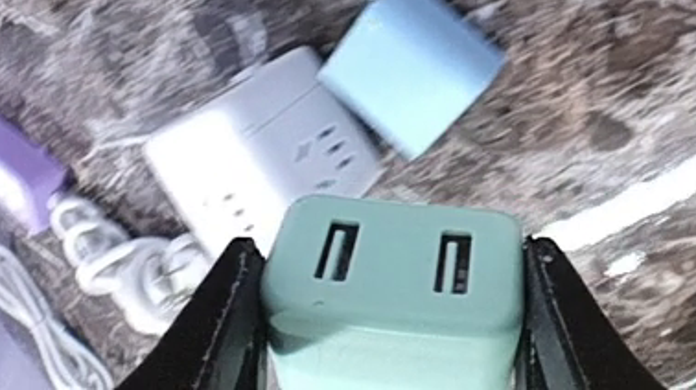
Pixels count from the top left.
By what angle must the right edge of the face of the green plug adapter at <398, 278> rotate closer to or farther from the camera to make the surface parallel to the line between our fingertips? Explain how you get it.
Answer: Normal (right, down, forward): (-0.03, -0.49, -0.87)
Line between the fingertips: (1.00, 0.01, -0.08)
Result: Turn it closer to the camera by 2°
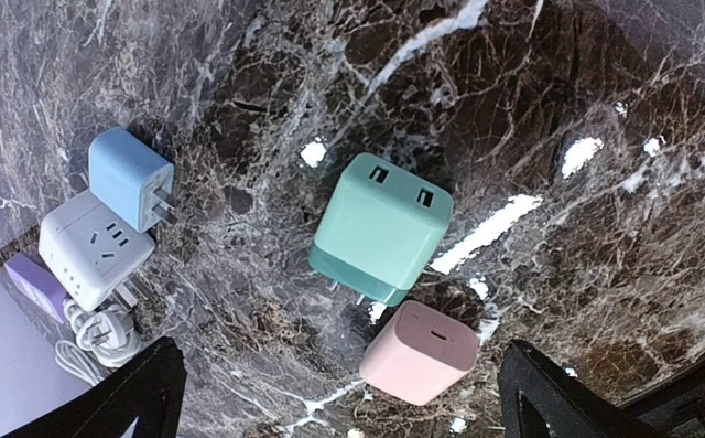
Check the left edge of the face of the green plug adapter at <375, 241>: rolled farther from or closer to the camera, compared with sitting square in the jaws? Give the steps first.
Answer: Normal (right, down, forward): (-0.30, 0.45, -0.84)
Line between the fingertips: (1.00, -0.01, 0.02)
Result: Farther from the camera
